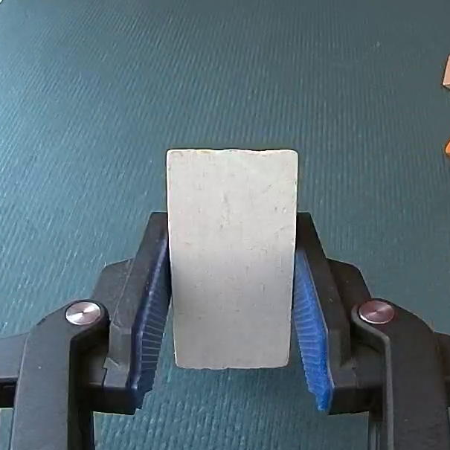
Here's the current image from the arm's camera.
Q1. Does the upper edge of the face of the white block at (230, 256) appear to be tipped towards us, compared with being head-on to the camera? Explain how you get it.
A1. Normal (right, down, forward): x=0.04, y=0.32, z=-0.95
Result: yes

